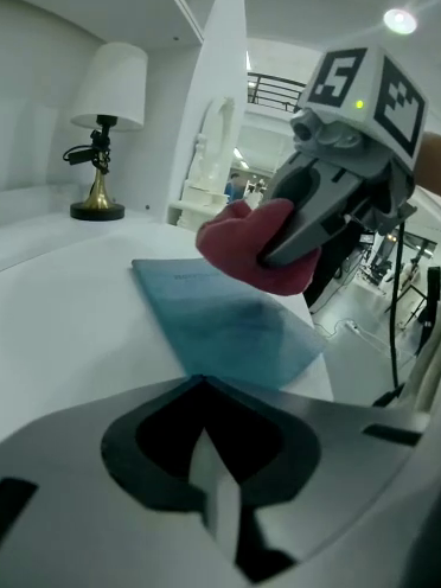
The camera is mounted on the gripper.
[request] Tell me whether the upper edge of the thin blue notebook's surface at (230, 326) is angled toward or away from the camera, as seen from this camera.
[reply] Away
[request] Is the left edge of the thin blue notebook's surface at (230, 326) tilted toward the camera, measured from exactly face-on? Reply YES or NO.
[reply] YES
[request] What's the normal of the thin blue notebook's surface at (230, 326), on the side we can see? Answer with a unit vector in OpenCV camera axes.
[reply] [0.27, -0.81, -0.52]
